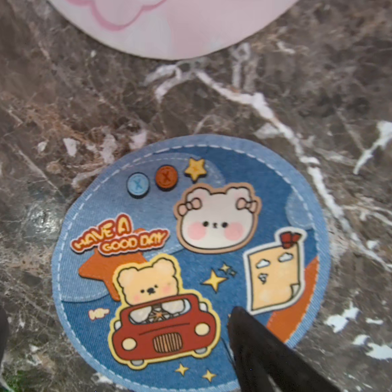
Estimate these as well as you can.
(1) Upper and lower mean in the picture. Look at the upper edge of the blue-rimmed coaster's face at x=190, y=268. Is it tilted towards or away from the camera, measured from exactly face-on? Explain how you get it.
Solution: Normal (right, down, forward): (0.31, 0.26, -0.92)
Result: Towards.
